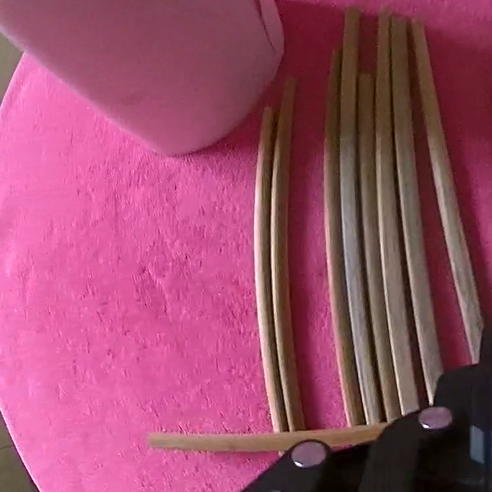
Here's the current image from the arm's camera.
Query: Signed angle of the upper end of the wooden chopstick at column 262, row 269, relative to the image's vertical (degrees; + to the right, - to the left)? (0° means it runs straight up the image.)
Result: -2
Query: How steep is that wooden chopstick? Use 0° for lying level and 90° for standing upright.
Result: 0 degrees.
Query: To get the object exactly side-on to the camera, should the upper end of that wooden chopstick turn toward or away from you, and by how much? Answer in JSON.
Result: {"turn": "toward", "degrees": 5}
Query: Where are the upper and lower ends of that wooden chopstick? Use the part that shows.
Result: column 269, row 106 and column 281, row 431
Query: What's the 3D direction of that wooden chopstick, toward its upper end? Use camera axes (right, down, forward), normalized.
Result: [0.00, -0.99, 0.14]
